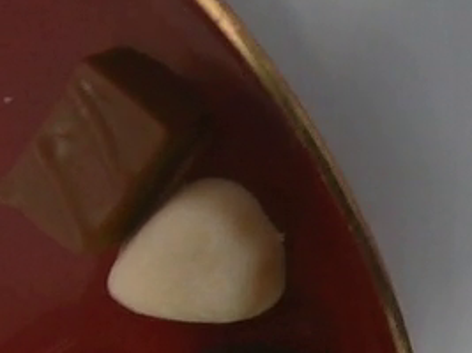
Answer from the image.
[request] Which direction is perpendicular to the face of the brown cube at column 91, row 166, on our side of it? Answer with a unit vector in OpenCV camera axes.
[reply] [-0.39, 0.15, -0.91]
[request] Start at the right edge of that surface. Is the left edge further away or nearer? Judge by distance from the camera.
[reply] Further away
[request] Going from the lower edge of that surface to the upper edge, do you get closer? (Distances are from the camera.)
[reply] Yep
